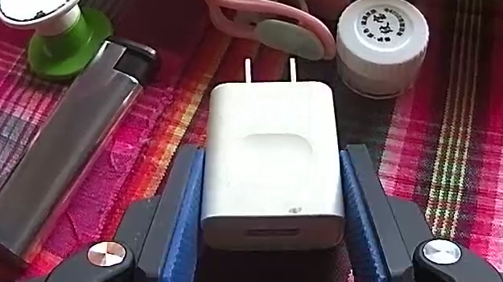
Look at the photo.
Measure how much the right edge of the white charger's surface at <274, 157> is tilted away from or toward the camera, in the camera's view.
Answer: 1° toward
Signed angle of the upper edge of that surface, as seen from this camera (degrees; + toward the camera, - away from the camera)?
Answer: -33
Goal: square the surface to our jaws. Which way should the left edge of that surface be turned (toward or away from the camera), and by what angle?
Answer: turn it 2° toward the camera
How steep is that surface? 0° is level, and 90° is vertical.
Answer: 8°
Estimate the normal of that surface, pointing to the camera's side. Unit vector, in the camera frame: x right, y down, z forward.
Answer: [-0.06, -0.57, -0.82]
